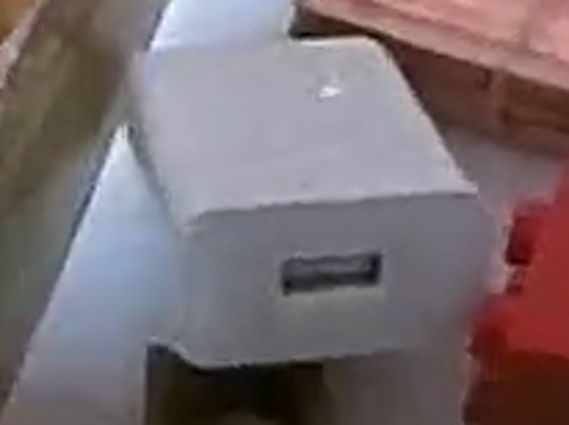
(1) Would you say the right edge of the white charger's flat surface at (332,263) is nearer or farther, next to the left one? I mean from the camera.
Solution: farther
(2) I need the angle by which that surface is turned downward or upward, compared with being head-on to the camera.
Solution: 28° downward
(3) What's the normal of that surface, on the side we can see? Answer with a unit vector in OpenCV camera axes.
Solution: (0.19, 0.43, -0.88)
